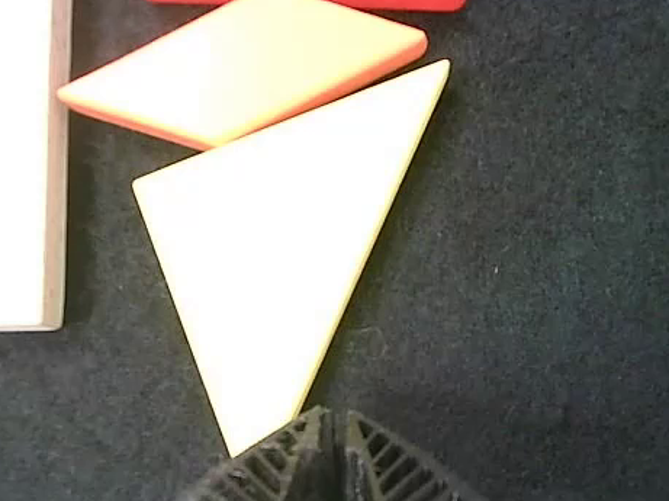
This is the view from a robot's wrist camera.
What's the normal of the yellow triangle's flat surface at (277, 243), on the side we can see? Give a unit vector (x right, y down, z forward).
x=-0.08, y=-0.22, z=-0.97
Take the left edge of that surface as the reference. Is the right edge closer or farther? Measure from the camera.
Closer
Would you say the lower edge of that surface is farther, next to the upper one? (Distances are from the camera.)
No
